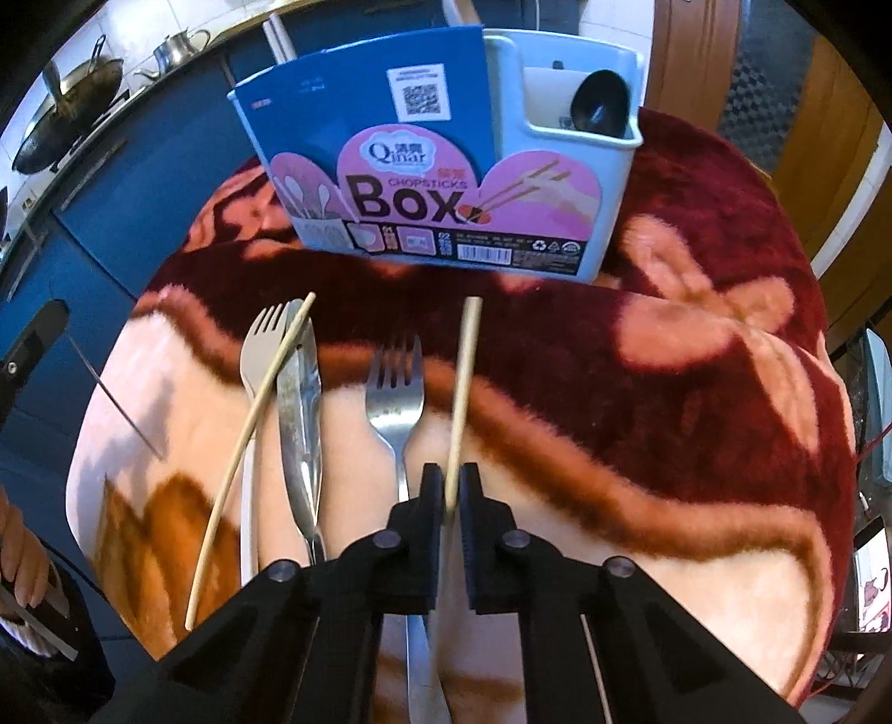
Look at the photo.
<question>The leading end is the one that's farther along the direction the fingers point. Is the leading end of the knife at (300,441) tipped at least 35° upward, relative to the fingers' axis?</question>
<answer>Yes</answer>
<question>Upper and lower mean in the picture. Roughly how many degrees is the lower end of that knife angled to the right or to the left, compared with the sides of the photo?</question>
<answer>3° to the right</answer>
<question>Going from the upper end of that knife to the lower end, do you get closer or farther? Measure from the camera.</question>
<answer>Closer</answer>
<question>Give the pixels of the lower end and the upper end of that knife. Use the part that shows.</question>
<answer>(312,563) and (301,319)</answer>
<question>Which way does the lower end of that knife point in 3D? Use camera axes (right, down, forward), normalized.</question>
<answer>[0.18, 0.87, -0.46]</answer>
